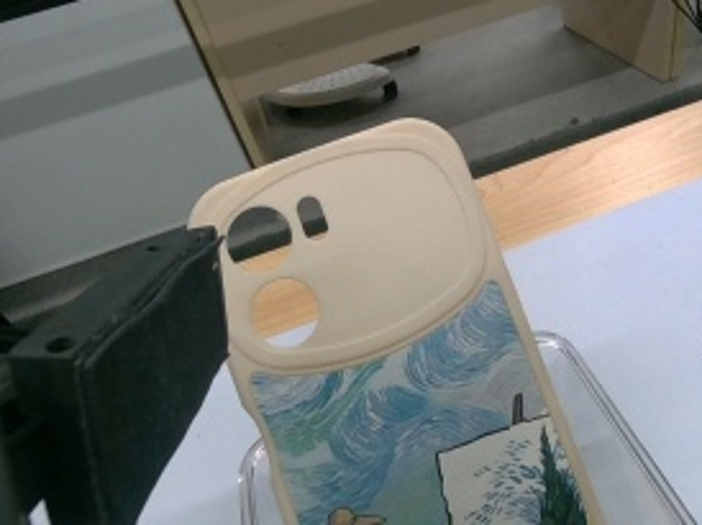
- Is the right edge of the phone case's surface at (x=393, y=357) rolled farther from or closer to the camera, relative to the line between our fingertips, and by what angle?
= 5 deg farther
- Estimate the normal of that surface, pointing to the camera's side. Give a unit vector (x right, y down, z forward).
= [-0.02, -0.03, -1.00]
